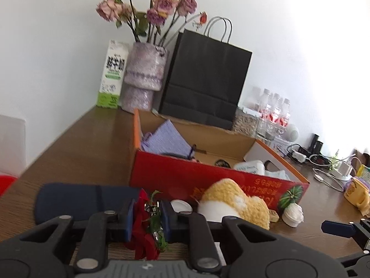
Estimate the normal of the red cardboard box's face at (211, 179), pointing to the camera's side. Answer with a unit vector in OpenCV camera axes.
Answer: [0.20, 0.41, -0.89]
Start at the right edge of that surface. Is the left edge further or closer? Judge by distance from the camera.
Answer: closer
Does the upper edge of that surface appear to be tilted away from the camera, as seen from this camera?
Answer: no
